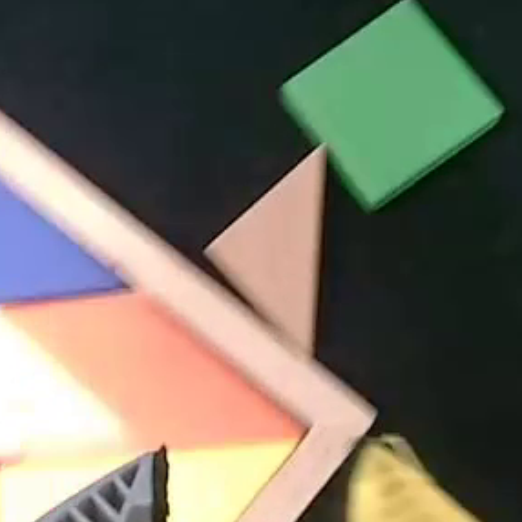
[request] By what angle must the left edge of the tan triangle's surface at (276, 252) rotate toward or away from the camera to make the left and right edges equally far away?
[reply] Turn it 2 deg toward the camera.
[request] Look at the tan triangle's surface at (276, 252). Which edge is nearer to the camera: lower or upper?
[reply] Lower.
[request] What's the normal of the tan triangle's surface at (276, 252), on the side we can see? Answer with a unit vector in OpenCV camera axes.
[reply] [-0.05, -0.13, -0.99]
